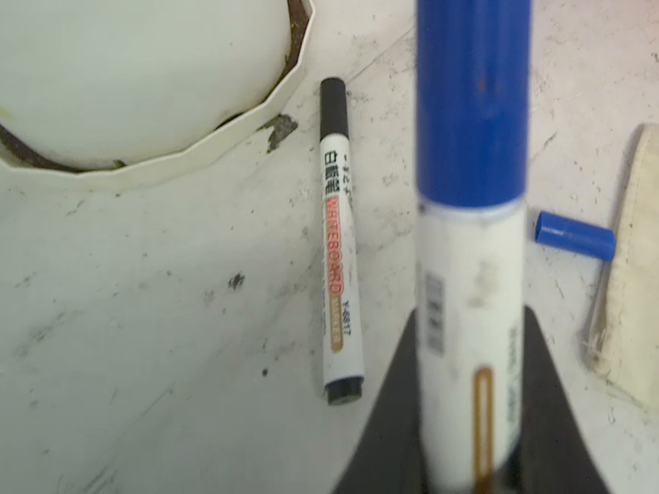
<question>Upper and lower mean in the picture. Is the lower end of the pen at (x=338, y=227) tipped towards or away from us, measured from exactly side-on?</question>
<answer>Towards.</answer>
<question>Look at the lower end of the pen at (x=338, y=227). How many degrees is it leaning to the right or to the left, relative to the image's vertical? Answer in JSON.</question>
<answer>{"direction": "right", "degrees": 2}</answer>
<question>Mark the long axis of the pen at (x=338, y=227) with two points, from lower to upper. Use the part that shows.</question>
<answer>(x=344, y=402) and (x=332, y=78)</answer>
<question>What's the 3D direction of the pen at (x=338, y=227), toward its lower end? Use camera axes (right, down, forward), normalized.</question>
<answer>x=0.07, y=0.92, z=-0.38</answer>
